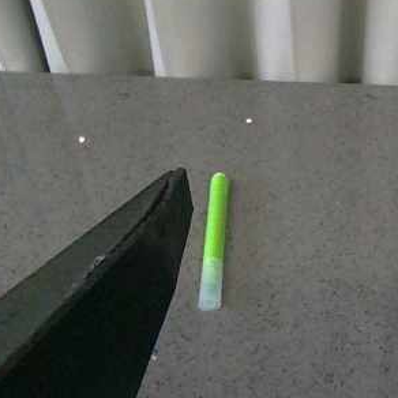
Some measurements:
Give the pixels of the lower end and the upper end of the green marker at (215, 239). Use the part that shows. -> (209, 310) and (220, 173)
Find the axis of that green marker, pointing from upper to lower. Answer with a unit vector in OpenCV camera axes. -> [-0.06, 0.71, -0.70]
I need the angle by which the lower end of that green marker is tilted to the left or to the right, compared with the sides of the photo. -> 4 degrees to the left
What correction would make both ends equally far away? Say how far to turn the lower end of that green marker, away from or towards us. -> turn it 41 degrees away from us
